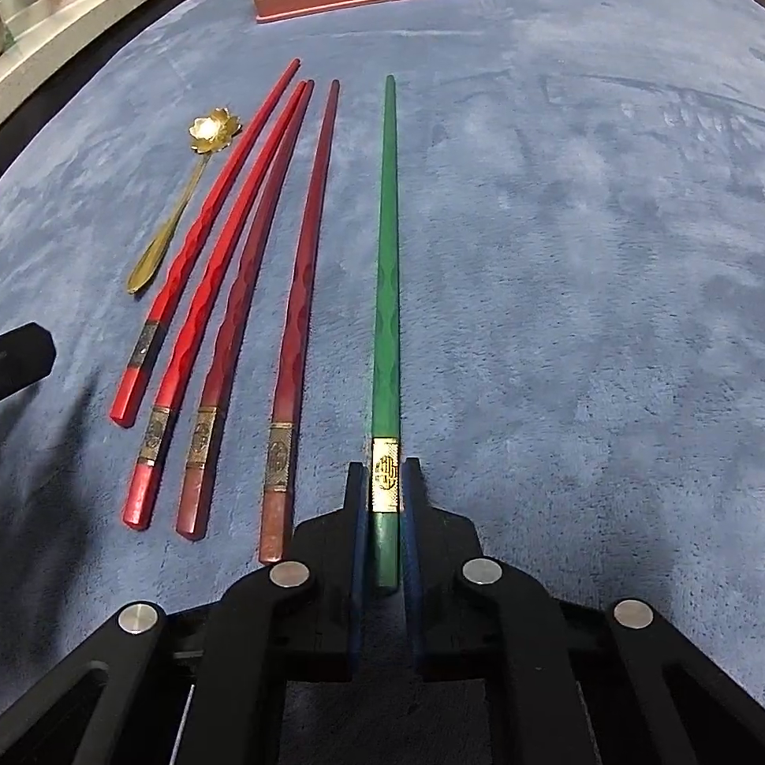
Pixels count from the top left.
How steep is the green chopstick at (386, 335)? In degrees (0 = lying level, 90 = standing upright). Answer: 1°.
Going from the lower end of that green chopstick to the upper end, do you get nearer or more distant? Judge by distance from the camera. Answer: More distant.
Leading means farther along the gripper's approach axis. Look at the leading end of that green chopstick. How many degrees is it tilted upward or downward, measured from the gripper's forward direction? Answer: 43° upward.
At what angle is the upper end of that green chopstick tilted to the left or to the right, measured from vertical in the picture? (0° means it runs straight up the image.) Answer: 1° to the right.
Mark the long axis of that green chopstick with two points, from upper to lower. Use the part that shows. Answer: (390, 76) and (382, 595)
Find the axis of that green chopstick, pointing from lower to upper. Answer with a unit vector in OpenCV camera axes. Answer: (0.02, -0.88, 0.48)
